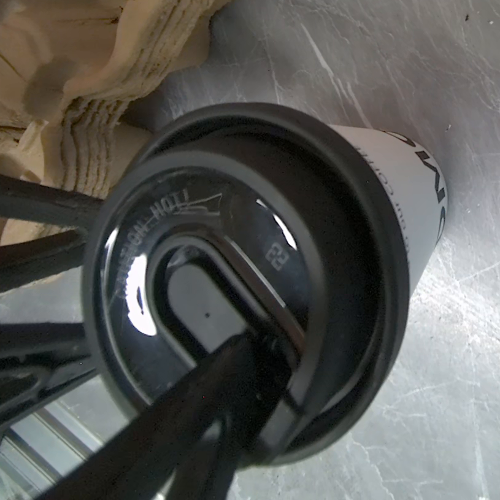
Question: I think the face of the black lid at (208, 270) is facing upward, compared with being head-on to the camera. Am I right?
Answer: No.

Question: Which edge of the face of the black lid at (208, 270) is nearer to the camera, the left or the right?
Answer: The right edge.

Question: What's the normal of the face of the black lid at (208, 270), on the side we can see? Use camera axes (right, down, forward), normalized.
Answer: [-0.62, 0.24, -0.75]

